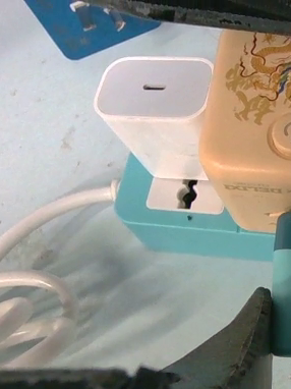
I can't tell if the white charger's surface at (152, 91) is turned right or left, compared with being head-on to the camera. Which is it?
left

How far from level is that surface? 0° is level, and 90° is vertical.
3°

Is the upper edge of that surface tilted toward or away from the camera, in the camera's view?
away from the camera

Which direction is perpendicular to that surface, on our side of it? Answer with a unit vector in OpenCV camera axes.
(-0.40, -0.42, -0.82)

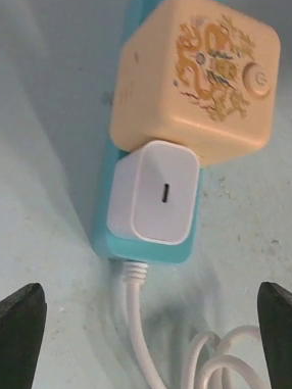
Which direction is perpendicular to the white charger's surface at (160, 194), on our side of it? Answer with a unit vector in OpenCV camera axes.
(0.33, -0.08, -0.94)

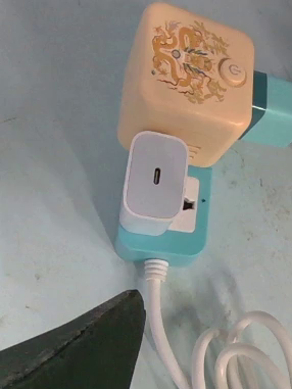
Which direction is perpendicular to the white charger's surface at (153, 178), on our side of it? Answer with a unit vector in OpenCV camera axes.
(-0.04, -0.24, -0.97)

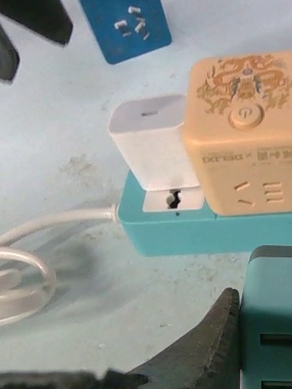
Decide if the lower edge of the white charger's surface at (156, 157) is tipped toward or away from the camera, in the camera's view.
away from the camera

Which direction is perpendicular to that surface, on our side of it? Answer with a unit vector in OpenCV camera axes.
(-0.18, 0.75, -0.64)

